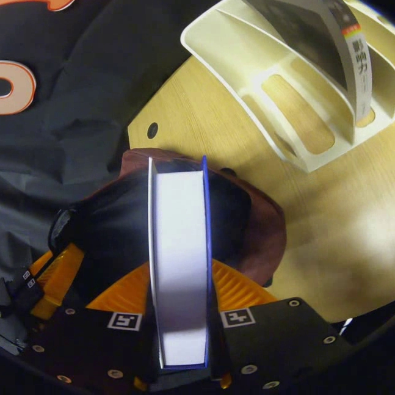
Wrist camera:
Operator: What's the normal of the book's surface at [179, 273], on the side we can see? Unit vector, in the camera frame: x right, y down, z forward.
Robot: [0.06, -0.25, -0.97]
